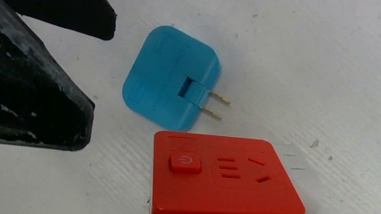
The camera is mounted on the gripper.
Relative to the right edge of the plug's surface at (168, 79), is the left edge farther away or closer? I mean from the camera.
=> farther away
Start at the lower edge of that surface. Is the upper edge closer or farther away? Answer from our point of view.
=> farther away
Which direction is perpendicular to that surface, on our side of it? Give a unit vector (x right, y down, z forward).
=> [-0.19, -0.19, -0.96]
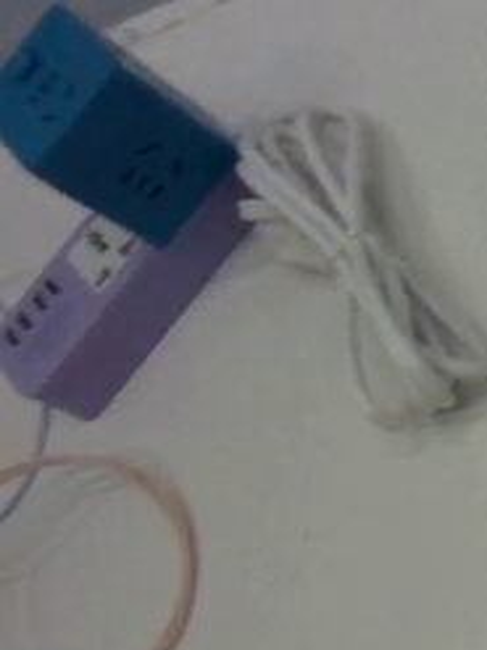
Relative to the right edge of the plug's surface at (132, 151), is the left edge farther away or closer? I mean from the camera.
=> closer
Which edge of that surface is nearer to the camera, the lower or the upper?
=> upper
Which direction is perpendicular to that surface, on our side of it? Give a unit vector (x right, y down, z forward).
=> [0.37, 0.59, -0.72]
